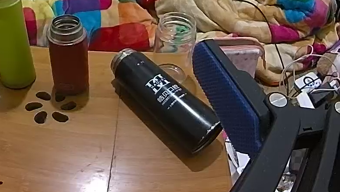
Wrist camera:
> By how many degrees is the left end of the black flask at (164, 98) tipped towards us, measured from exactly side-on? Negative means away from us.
-28
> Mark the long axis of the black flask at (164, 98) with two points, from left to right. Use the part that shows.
(116, 54) and (211, 141)
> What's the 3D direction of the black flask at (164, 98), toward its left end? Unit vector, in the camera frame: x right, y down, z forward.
[-0.67, -0.61, 0.43]
